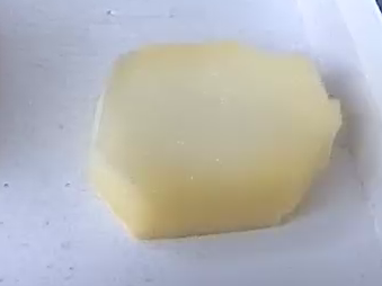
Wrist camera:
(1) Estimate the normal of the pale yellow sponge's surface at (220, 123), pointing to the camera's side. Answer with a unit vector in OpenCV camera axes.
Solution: (0.14, -0.55, -0.82)
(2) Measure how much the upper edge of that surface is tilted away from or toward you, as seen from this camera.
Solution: 36 degrees away
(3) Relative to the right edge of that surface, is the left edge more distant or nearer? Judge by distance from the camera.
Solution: Nearer
